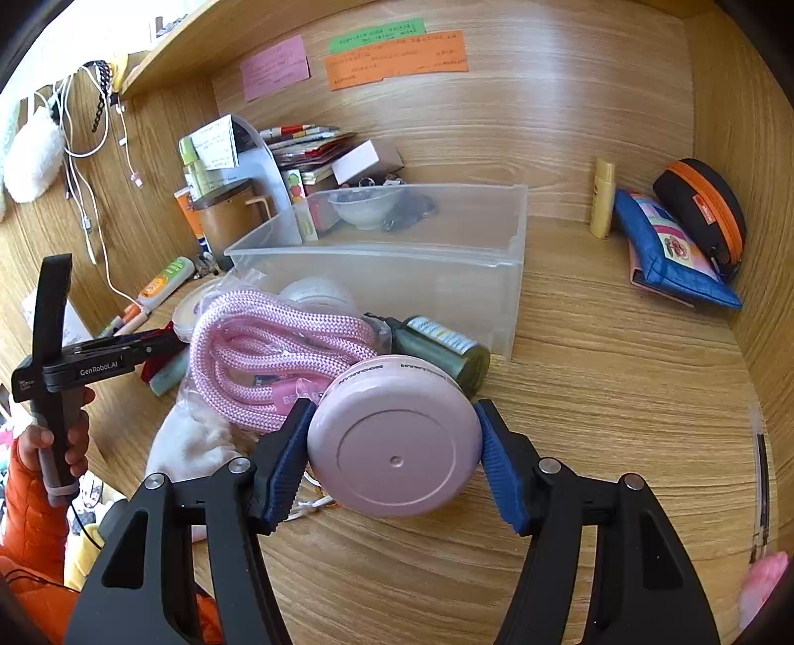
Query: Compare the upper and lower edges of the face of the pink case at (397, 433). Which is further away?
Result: The lower edge.
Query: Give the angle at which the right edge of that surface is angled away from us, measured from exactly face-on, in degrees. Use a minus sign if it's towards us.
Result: 5
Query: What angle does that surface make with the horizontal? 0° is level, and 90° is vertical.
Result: 58 deg.
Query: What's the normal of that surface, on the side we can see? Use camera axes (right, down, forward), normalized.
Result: [0.08, 0.11, -0.99]
